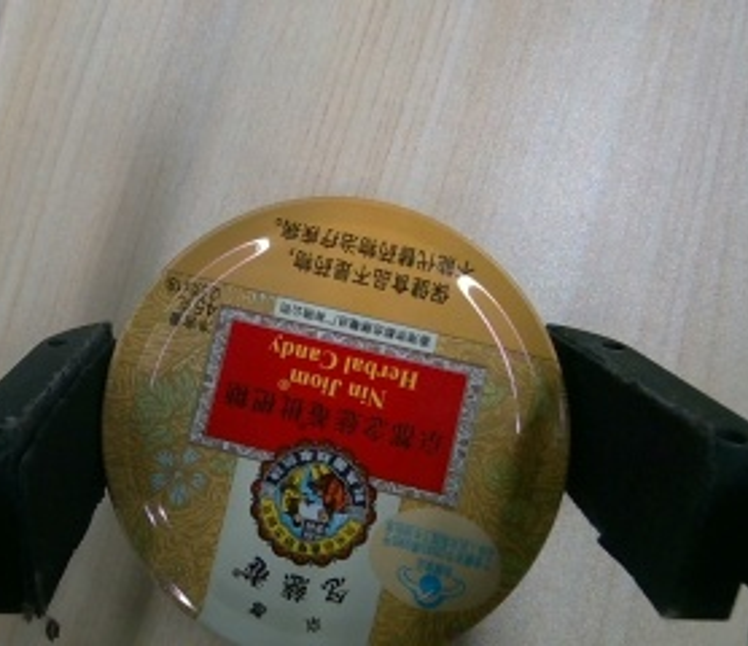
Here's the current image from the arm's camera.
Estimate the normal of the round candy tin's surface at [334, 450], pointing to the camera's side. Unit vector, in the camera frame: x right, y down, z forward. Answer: (0.12, -0.06, -0.99)
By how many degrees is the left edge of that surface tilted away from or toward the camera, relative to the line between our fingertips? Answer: 3 degrees away from the camera.
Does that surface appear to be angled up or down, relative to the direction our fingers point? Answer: Up.
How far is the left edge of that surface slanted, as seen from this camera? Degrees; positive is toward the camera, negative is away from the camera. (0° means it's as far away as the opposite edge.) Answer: 3
